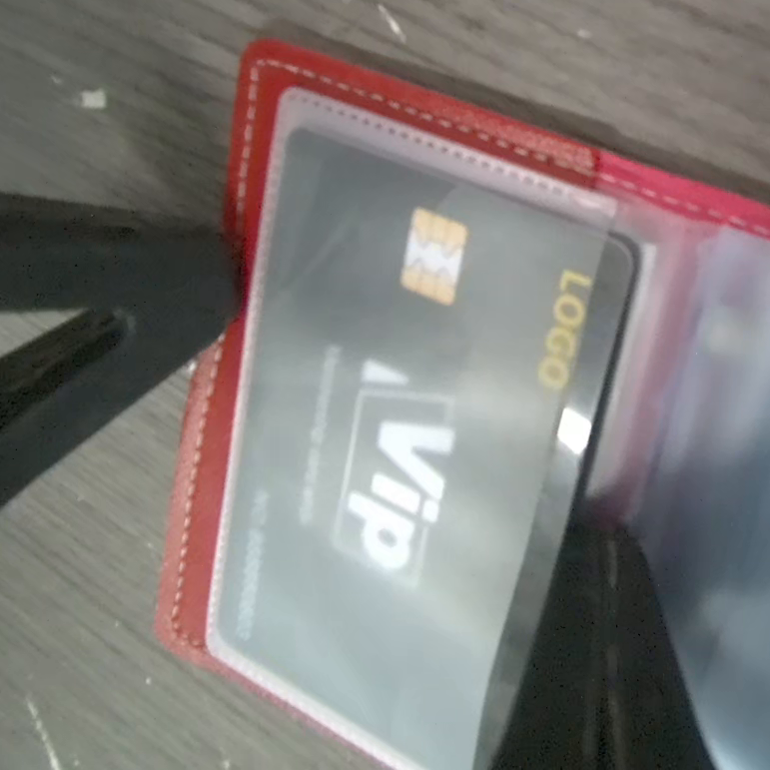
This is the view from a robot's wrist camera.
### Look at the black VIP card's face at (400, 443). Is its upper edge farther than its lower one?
no

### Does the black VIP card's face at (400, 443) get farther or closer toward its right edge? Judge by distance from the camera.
closer

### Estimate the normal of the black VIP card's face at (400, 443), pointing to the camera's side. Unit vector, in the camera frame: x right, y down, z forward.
(-0.55, 0.35, -0.76)

